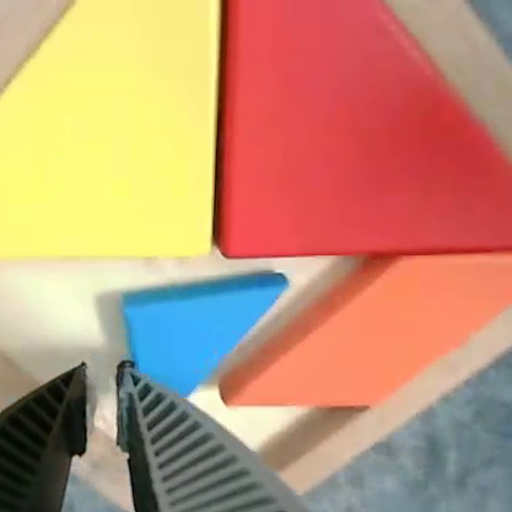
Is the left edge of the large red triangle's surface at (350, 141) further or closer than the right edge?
Closer
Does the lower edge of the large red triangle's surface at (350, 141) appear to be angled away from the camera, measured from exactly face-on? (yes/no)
Yes
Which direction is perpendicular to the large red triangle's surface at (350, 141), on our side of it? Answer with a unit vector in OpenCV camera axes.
x=0.19, y=0.34, z=-0.92
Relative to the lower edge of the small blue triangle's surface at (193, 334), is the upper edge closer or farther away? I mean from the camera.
Closer
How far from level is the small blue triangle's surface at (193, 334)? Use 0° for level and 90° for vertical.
2 degrees
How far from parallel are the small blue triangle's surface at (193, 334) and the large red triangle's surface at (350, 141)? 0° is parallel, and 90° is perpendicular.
2 degrees
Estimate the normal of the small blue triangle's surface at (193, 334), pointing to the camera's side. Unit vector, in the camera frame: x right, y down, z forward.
x=0.19, y=0.38, z=-0.91
